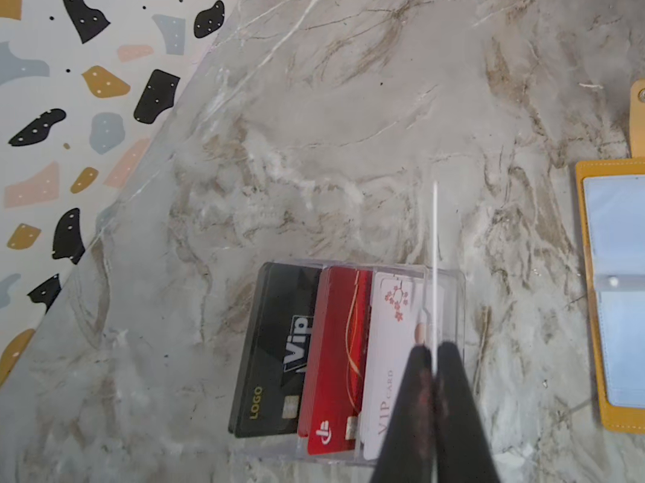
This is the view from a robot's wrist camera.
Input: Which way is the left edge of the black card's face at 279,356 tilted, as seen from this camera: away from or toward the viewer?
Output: toward
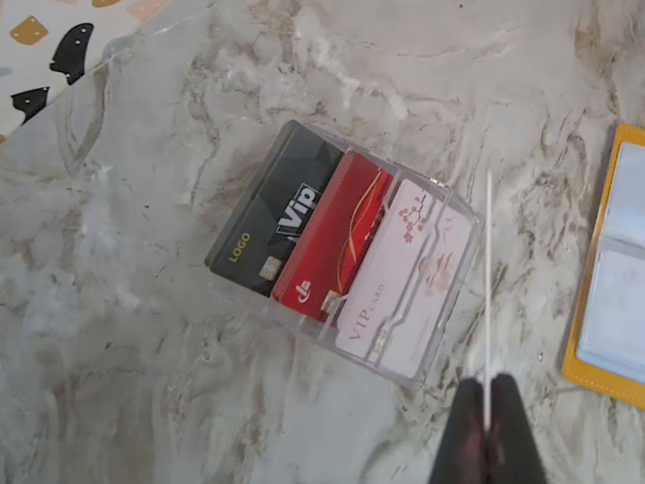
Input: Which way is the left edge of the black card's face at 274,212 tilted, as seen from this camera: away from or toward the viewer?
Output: toward
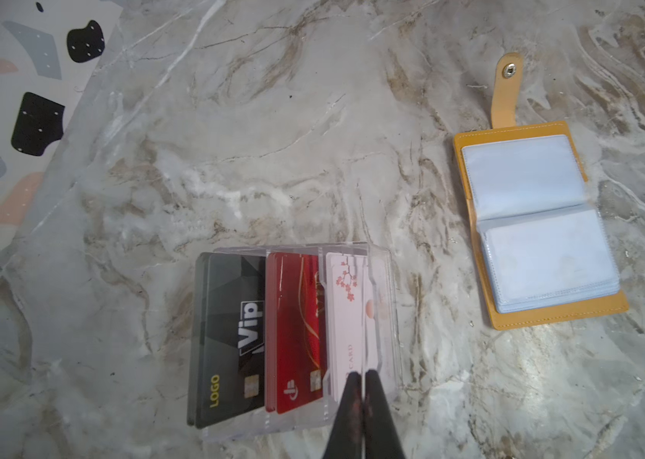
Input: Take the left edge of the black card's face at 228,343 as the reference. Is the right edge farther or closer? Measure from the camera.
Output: farther
